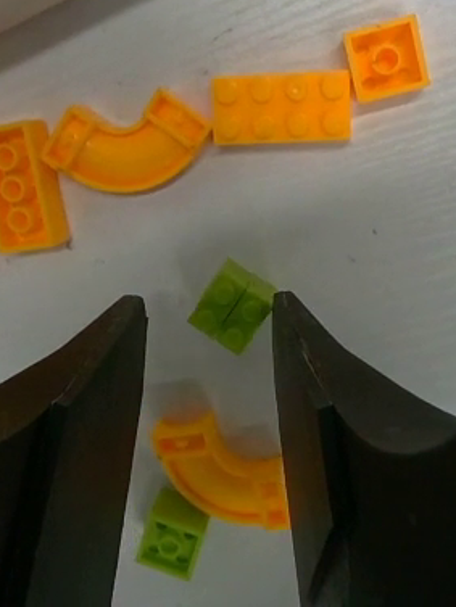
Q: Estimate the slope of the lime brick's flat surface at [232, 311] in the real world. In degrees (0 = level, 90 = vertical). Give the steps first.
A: Normal (right, down, forward): x=-0.16, y=0.34, z=-0.93
Up: x=-0.15, y=0.31, z=-0.94
Result: 2 degrees.
